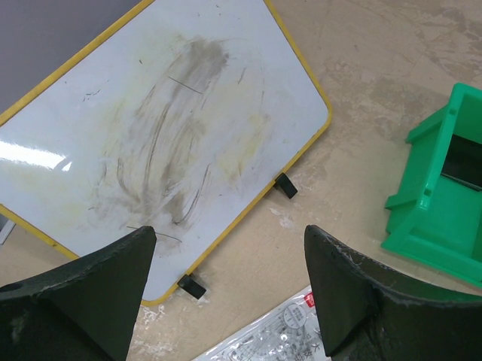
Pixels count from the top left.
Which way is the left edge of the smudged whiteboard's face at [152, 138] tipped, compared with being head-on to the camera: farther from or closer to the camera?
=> Closer to the camera.
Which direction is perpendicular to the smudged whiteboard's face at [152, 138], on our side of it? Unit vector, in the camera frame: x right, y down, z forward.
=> [0.42, 0.20, -0.88]
